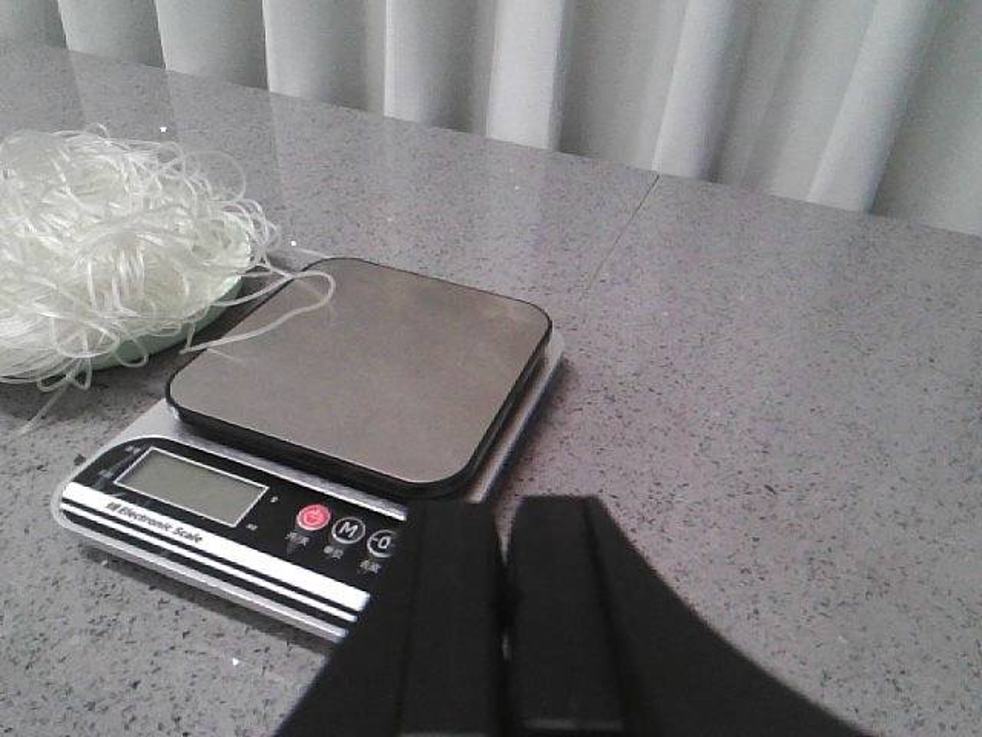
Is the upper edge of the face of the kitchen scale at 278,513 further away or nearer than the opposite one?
further away
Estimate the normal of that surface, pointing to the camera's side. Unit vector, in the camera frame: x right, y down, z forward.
x=0.03, y=-0.74, z=-0.68
